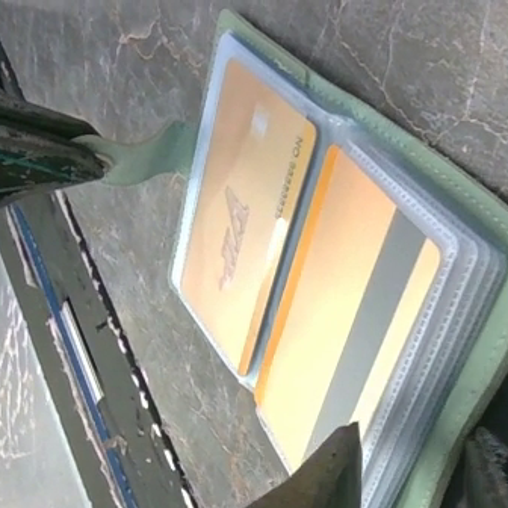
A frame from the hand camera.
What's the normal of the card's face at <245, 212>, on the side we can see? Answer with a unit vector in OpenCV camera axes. (-0.89, -0.01, -0.46)
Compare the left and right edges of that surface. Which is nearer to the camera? The right edge.
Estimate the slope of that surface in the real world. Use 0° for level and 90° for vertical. 4°.
